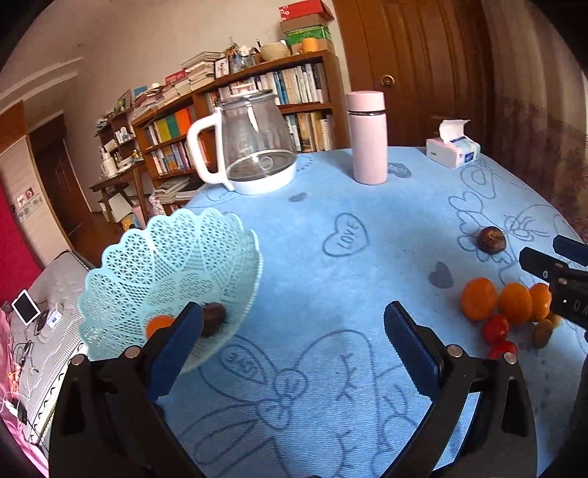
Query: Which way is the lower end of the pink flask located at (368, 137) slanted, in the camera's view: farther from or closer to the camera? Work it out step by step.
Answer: Ends: lower (372, 184); upper (362, 90)
Axis, upper to lower (right, down, forward): (0.22, 0.77, 0.61)
Result: farther from the camera
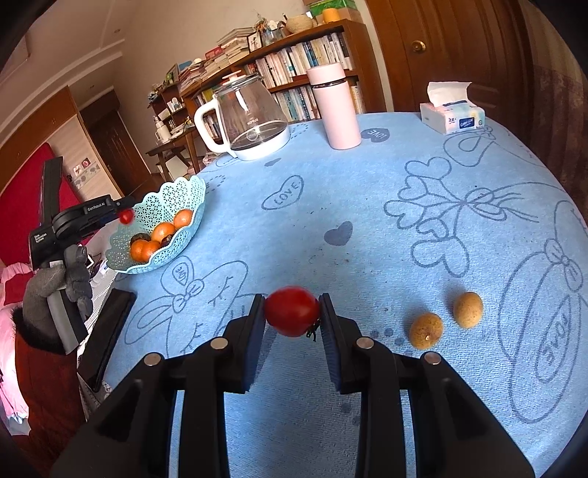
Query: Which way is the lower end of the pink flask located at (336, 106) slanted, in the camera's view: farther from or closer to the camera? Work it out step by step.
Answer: Ends: lower (347, 149); upper (323, 64)
Axis, upper to lower (right, down, forward): (0.32, 0.67, 0.67)
Result: farther from the camera
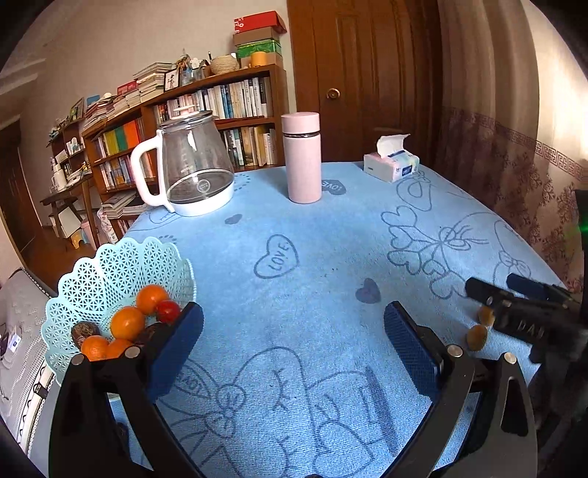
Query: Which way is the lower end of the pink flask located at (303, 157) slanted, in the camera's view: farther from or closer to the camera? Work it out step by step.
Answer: Ends: lower (304, 203); upper (302, 112)
Axis, upper to lower (right, down, forward): (0.03, 0.79, 0.61)
Result: farther from the camera
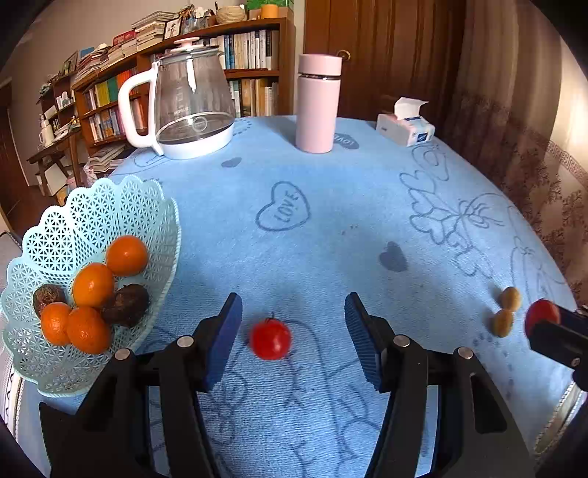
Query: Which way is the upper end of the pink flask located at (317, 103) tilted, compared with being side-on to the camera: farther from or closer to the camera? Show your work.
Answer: Ends: upper (321, 54); lower (313, 152)
Axis, lower to upper (right, down, forward): (0.04, -0.68, -0.73)
Result: closer to the camera
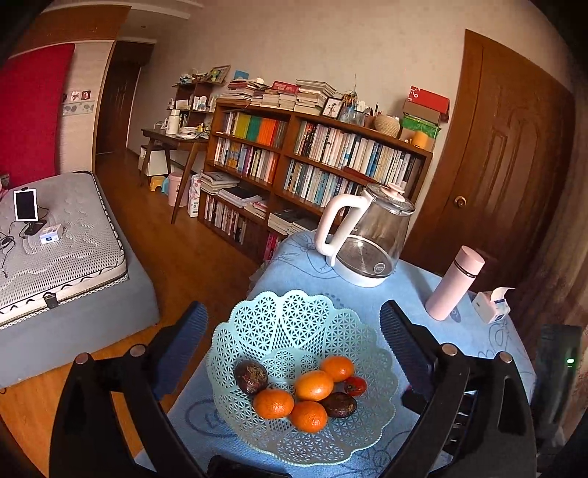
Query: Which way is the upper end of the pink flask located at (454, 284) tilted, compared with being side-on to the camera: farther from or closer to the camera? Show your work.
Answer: Ends: upper (474, 250); lower (431, 316)
Axis, lower to upper (right, down, forward): (0.23, -0.85, -0.47)
Result: closer to the camera
